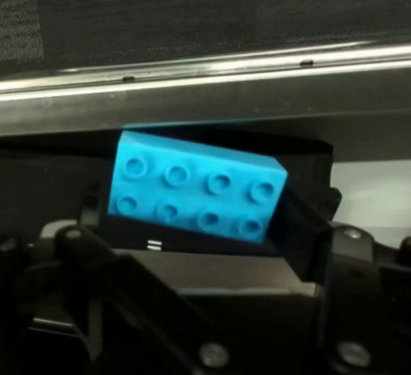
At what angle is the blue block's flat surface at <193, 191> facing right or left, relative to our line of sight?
Right by 5°.
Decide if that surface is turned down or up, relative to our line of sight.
Down.
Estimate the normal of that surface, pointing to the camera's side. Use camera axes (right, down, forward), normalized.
x=0.11, y=0.28, z=-0.95
